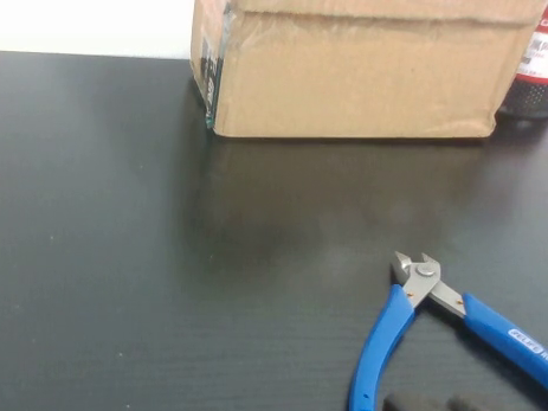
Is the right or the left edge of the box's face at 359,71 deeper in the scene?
the right edge

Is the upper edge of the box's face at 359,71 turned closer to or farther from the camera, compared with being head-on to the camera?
closer to the camera

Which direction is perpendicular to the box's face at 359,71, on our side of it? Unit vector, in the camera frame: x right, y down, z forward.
[0.17, 0.62, -0.77]

